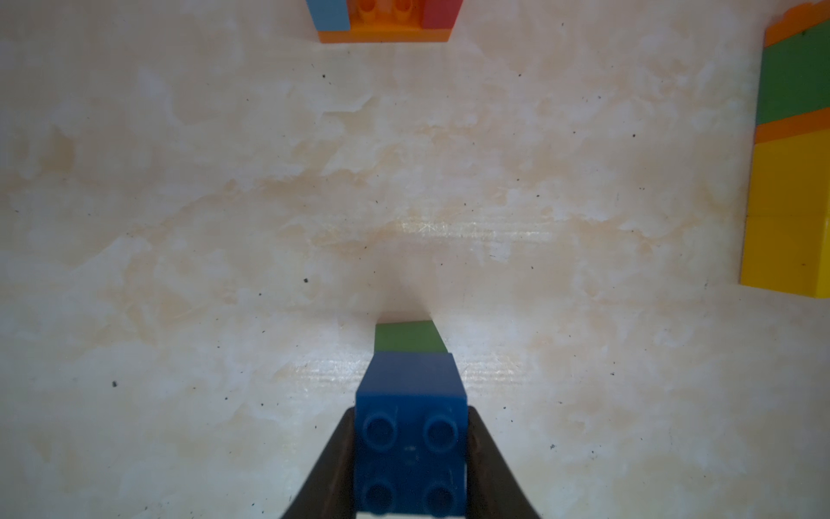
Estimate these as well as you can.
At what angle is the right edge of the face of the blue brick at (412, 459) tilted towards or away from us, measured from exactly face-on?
0°

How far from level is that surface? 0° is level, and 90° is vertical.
13°

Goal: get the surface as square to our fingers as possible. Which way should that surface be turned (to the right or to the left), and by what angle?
0°

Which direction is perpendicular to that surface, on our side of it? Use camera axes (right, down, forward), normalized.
(0.02, -0.09, -1.00)

